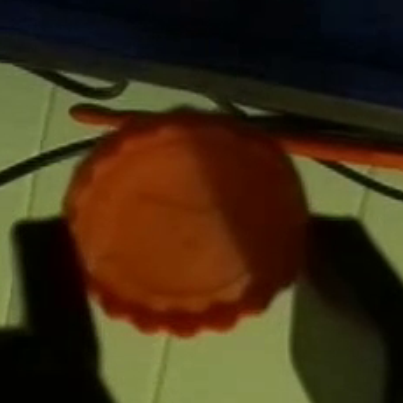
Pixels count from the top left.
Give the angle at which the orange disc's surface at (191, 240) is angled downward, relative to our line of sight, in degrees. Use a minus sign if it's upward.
-4
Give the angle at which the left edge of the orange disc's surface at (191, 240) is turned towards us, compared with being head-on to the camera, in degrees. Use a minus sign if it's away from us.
10
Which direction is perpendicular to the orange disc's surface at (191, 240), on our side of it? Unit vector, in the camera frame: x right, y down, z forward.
(0.17, -0.10, -0.98)
